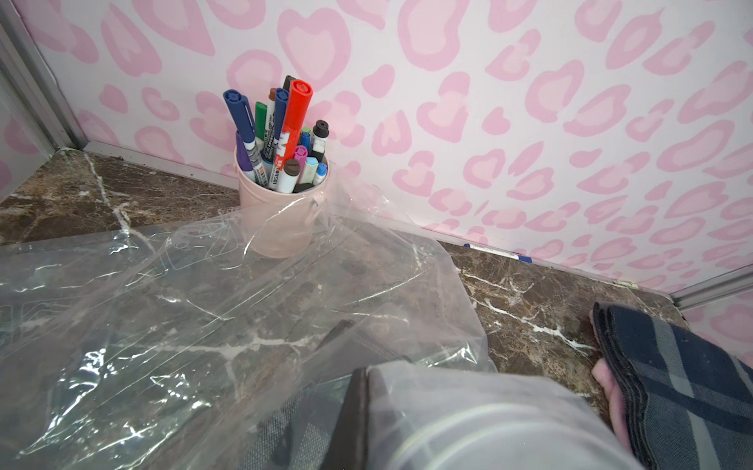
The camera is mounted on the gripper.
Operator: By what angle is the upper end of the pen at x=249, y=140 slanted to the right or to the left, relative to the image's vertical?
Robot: to the left by 17 degrees
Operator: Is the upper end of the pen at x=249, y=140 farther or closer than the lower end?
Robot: closer
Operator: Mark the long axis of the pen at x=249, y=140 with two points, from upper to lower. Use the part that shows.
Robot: x=233, y=89 and x=263, y=185
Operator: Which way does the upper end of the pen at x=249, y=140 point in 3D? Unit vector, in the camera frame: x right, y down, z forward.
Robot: [0.20, -0.40, -0.89]
